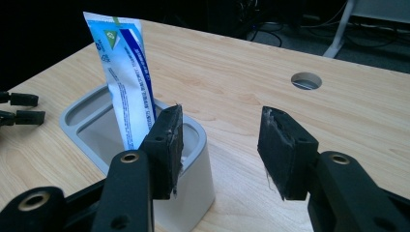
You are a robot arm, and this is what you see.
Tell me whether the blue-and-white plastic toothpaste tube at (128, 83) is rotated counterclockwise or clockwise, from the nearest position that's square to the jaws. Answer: Counterclockwise.
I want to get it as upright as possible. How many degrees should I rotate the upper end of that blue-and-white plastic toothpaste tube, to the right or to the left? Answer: Turn it 16° to the left.
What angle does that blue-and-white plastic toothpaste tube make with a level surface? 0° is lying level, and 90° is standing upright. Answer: 57°.
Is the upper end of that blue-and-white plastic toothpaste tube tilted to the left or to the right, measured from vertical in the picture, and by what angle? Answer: 12° to the left.
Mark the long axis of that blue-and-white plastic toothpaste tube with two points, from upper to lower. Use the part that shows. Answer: (112, 11) and (142, 147)
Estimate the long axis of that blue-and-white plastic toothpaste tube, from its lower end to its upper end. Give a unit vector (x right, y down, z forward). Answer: x=-0.13, y=-0.96, z=-0.24
